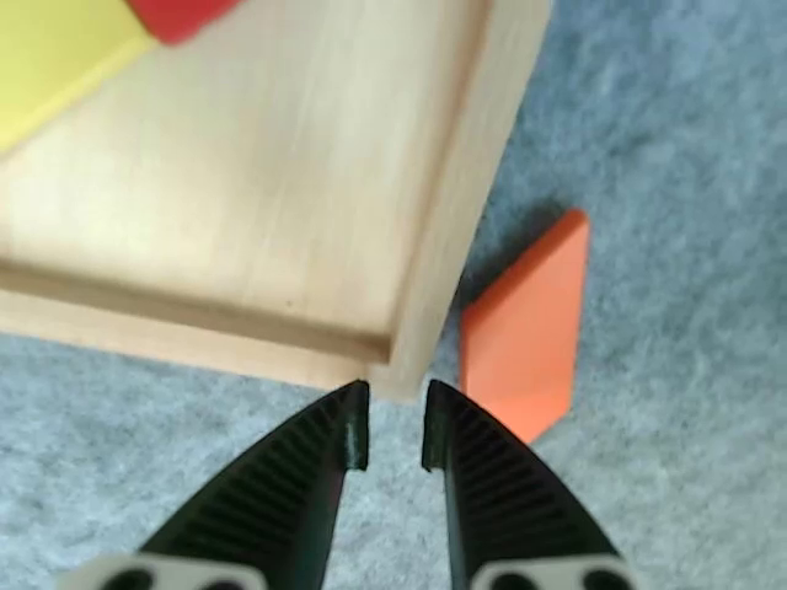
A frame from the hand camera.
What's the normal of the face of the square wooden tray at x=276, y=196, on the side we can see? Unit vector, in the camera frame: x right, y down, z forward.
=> [0.05, 0.46, -0.89]
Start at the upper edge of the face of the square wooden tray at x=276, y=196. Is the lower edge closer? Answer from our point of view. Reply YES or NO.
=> NO
